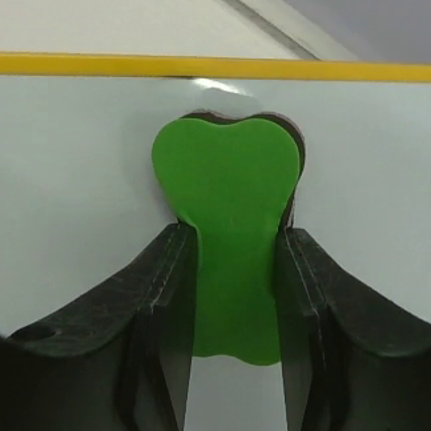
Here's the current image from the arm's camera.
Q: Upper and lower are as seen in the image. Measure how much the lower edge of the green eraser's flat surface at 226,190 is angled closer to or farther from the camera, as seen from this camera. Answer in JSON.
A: {"direction": "farther", "degrees": 9}
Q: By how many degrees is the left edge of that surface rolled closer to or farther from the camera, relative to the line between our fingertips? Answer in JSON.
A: {"direction": "farther", "degrees": 5}
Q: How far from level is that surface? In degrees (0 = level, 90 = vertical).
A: 30 degrees.
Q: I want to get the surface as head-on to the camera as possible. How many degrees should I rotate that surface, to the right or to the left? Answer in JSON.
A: {"turn": "right", "degrees": 6}
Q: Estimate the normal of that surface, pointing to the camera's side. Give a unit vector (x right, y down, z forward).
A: [-0.13, 0.21, -0.97]
